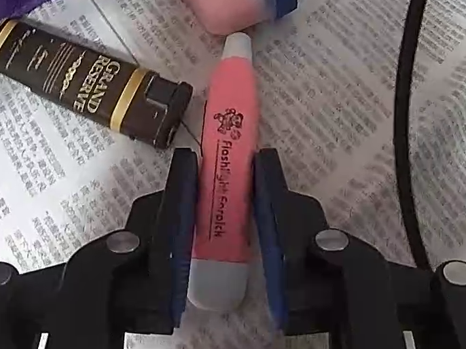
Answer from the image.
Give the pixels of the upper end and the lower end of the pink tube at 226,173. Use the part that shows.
236,32 and 215,312
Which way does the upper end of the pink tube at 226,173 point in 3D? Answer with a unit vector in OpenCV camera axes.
x=0.06, y=-0.96, z=0.28
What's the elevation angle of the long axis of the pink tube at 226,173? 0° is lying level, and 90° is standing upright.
4 degrees
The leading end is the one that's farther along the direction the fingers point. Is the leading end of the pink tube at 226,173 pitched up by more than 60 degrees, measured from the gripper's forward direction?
No
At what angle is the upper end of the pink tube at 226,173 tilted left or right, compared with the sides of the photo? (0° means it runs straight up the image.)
Right by 4 degrees
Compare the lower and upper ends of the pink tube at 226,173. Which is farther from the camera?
The upper end
